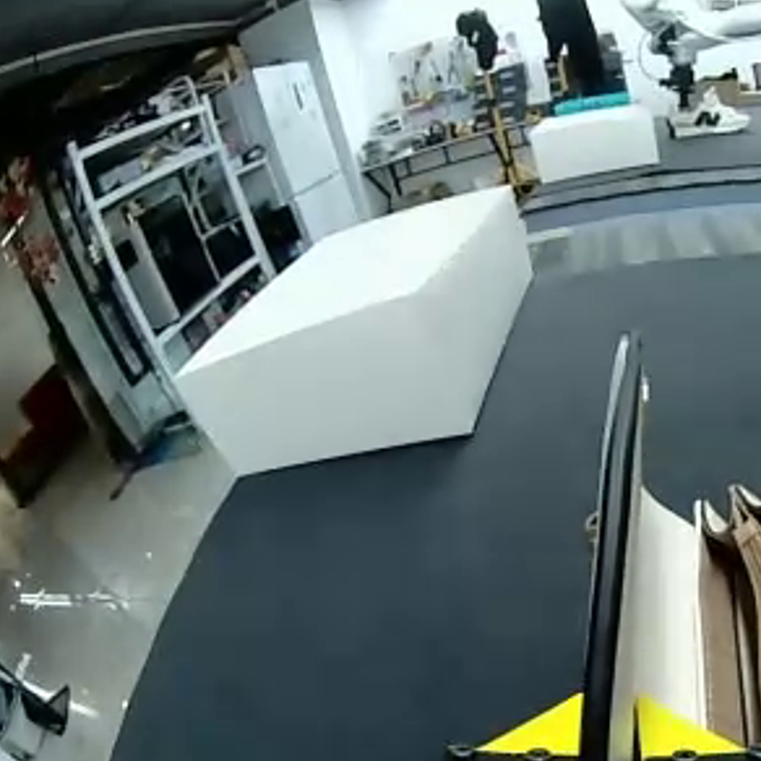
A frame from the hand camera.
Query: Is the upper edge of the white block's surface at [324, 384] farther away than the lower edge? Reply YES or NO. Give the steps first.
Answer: Normal (right, down, forward): [-0.33, 0.53, -0.78]
Result: NO
